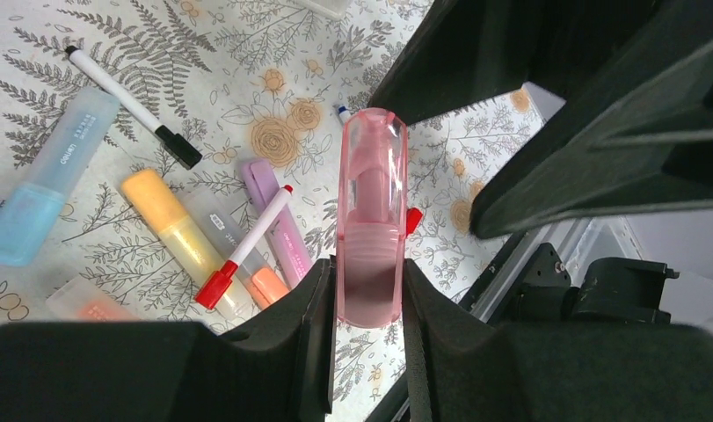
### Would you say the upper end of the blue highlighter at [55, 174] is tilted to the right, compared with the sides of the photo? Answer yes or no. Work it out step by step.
Ends: upper [102, 91]; lower [2, 265]
Result: yes

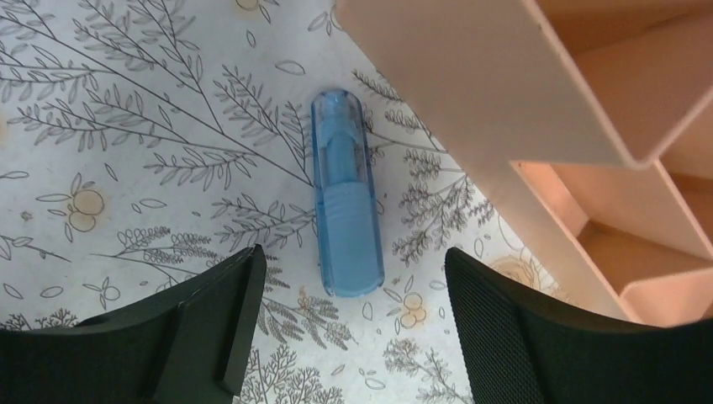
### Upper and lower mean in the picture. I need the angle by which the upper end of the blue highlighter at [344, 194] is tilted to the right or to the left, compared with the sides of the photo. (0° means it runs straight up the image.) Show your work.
Ends: upper [335, 89]; lower [354, 297]
Result: to the left by 5 degrees

